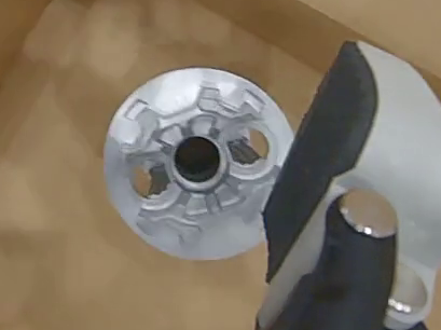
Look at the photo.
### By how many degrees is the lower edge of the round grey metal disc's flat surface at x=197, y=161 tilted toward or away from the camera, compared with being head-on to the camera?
17 degrees away from the camera

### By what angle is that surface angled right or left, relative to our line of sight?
0 degrees

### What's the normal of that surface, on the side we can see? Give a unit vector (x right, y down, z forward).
(0.04, 0.30, -0.95)

